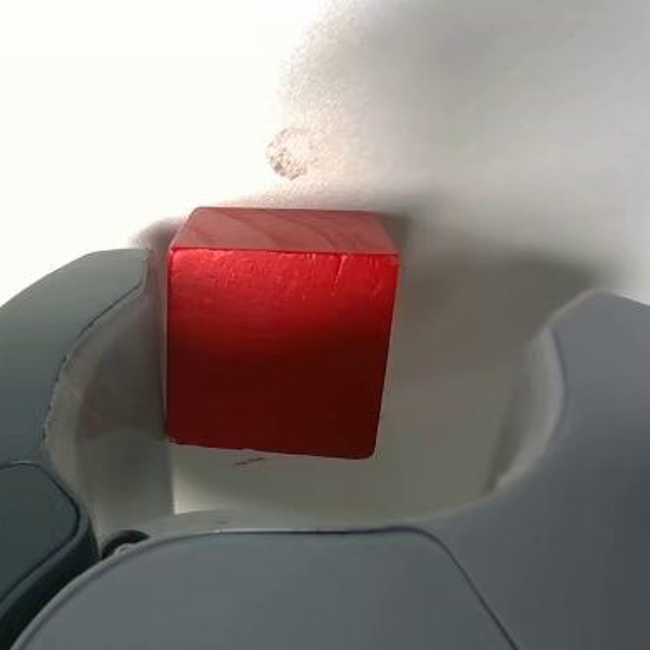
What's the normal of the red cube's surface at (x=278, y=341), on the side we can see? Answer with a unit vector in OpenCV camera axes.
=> [0.07, 0.31, -0.95]
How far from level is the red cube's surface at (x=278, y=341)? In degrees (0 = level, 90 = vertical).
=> 3°.
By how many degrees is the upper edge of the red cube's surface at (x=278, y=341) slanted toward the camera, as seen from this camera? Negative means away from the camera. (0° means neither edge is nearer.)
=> 20
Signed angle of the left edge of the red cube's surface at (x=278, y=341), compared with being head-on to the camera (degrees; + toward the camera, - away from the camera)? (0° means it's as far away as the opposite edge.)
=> 0
